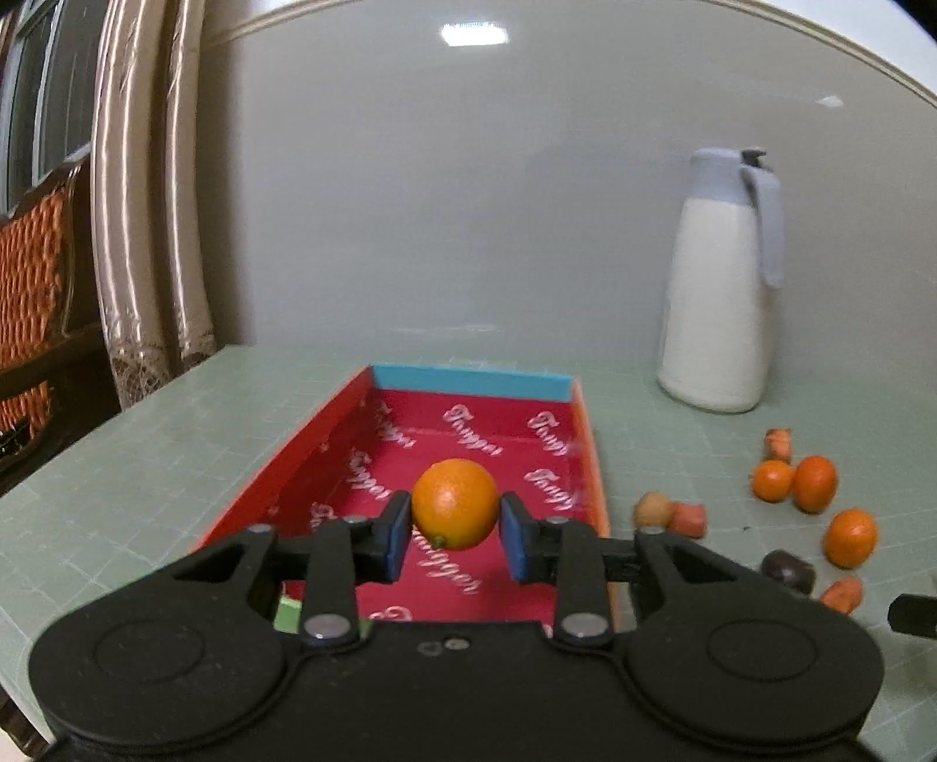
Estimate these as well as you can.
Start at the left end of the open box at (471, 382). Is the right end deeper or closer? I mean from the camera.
closer
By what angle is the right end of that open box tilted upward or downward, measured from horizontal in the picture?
down by 4 degrees
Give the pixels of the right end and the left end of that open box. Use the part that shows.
(571, 389) and (371, 375)
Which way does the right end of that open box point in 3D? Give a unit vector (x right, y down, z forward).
(0.98, 0.07, -0.17)
